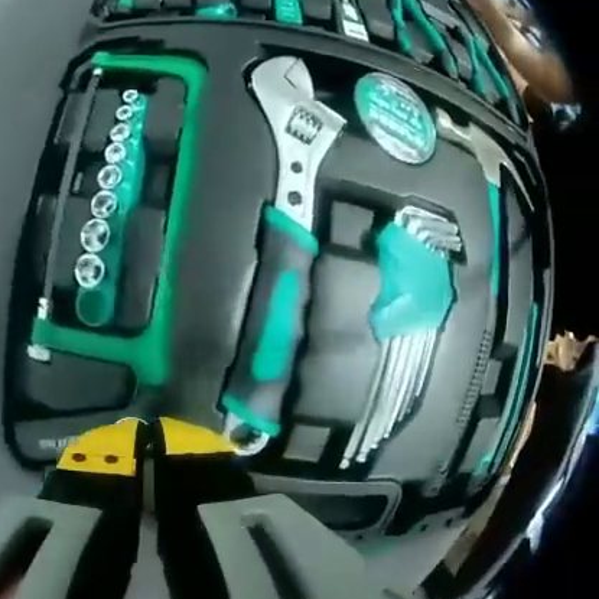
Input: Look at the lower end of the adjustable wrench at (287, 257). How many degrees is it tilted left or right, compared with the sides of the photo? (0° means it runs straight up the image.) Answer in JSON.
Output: {"direction": "left", "degrees": 10}
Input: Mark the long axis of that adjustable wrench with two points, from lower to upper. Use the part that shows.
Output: (233, 451) and (299, 57)
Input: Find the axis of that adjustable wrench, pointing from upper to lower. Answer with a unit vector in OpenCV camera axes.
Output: [-0.21, 0.98, -0.03]
